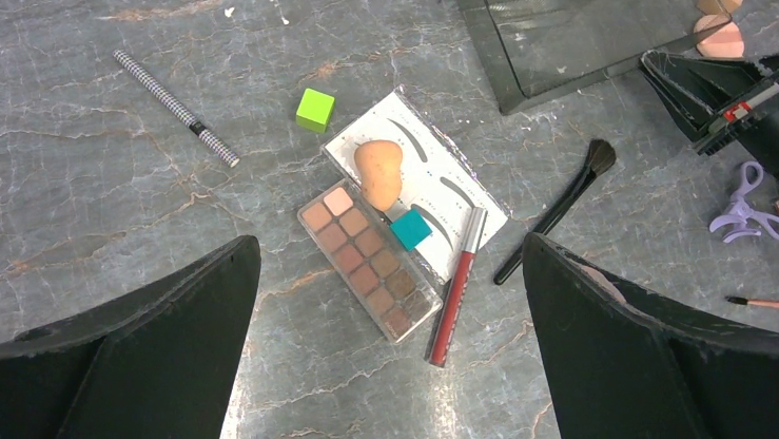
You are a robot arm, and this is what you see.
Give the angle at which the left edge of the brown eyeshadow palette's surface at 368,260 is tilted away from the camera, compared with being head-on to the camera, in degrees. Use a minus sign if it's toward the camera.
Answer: -8
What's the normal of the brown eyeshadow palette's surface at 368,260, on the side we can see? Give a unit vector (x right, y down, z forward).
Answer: (0.19, -0.15, -0.97)
